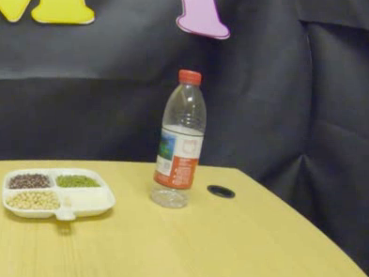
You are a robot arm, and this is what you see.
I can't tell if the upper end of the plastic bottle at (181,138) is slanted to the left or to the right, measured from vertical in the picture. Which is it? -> To the right
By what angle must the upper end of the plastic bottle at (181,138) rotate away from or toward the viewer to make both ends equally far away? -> Turn it 5° away from the viewer
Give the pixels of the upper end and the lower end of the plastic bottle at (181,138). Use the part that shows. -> (190,70) and (165,206)
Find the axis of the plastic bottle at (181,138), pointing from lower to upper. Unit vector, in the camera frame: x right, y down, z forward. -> x=0.20, y=-0.98, z=-0.08
